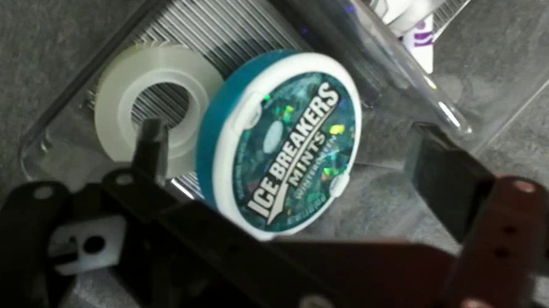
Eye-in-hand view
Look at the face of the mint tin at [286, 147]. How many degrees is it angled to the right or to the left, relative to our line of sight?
right by 40°
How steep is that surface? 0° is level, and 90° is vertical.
16°
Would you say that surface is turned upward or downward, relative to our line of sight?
down
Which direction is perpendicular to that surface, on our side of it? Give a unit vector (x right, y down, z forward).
x=0.59, y=0.31, z=-0.75
